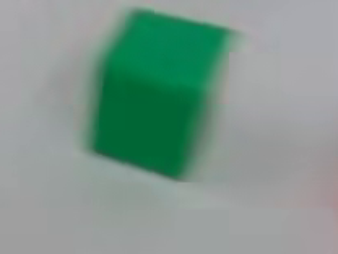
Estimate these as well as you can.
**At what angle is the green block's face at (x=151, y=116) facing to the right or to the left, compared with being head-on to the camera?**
Left by 19 degrees.

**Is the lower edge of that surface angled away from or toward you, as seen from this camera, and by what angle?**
Away by 27 degrees.

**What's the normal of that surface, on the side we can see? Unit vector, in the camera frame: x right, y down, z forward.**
[-0.27, 0.44, -0.85]

